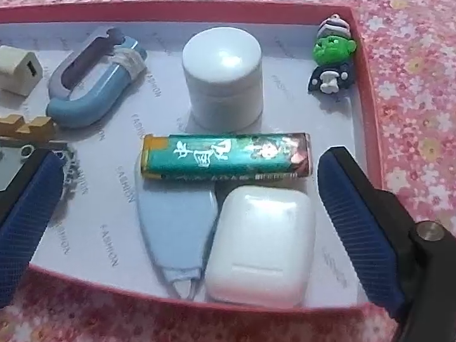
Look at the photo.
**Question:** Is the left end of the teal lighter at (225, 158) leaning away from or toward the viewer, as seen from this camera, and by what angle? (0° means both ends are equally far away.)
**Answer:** Away from the viewer by 3 degrees.

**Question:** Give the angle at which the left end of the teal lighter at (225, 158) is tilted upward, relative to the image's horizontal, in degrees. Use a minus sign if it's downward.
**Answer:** -1

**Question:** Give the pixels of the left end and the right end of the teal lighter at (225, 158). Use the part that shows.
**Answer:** (140, 157) and (310, 154)

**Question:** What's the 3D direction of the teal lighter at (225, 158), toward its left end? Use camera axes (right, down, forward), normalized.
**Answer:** x=-1.00, y=0.01, z=0.05

